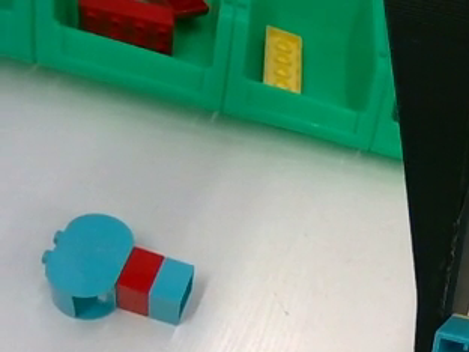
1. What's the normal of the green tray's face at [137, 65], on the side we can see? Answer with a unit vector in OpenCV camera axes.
[0.00, 0.24, -0.97]
